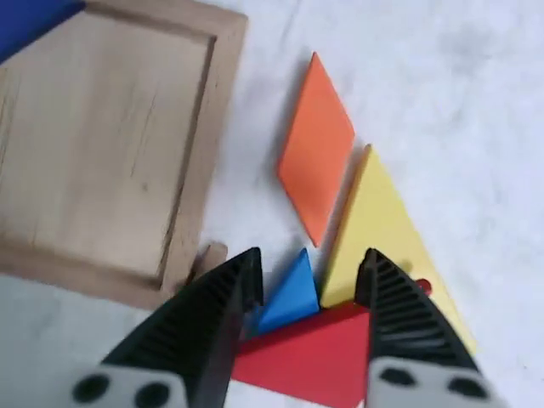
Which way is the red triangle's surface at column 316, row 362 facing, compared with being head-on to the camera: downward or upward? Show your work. Normal (right, down, forward): x=0.04, y=0.35, z=-0.93
Result: downward
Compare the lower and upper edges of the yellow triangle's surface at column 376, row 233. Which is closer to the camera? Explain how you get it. Normal (right, down, forward): x=0.02, y=0.07, z=-1.00
Result: the upper edge
